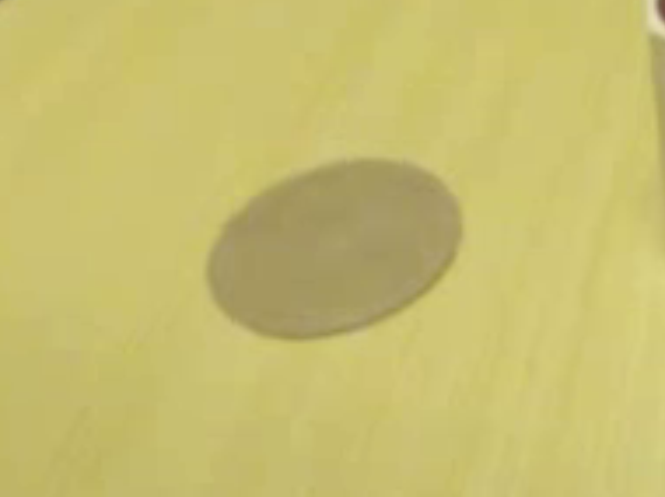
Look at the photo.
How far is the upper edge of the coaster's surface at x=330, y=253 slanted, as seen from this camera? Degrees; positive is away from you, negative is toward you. 48
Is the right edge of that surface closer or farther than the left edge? closer
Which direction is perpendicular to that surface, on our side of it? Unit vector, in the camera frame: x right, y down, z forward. x=-0.26, y=-0.72, z=-0.64
